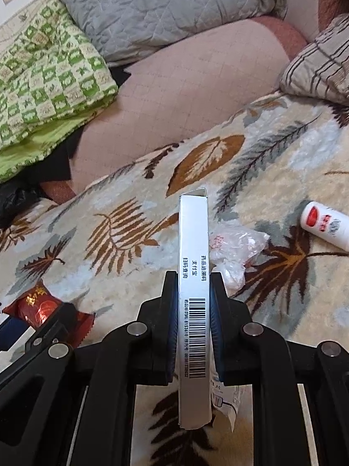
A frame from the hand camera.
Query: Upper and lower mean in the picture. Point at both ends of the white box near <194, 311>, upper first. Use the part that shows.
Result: <192, 189> and <195, 430>
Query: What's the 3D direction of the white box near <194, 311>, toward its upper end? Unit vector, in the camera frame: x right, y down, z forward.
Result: (0.01, -0.95, 0.31)
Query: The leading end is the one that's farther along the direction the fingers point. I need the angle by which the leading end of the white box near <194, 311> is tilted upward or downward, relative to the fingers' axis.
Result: 53° up.
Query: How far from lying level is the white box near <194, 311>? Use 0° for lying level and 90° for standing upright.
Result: 25°.
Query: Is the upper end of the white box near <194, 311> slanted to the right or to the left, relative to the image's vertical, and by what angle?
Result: 1° left.
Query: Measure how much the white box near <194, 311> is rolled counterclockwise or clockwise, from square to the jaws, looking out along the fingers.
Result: 1° CCW.
